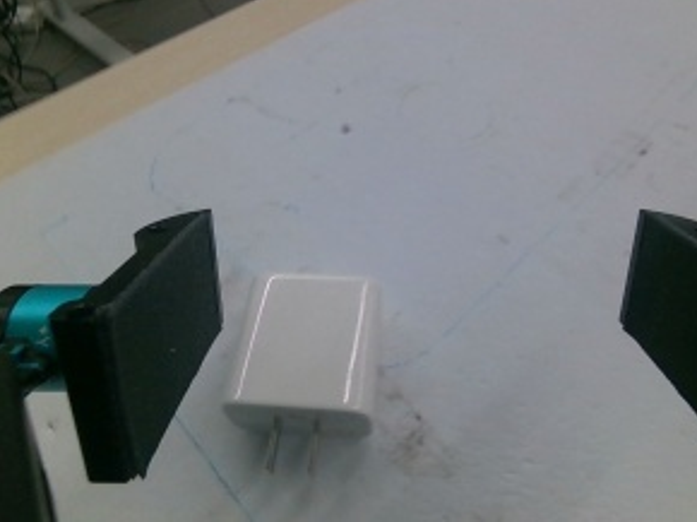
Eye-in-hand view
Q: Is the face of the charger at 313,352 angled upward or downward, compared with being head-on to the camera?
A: Up.
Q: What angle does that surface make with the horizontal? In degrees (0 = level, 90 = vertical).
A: 2 degrees.
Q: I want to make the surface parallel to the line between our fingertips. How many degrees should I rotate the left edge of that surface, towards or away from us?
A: Turn it towards us by 1 degree.
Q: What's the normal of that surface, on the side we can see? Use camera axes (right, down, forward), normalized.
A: x=-0.06, y=-0.59, z=-0.80
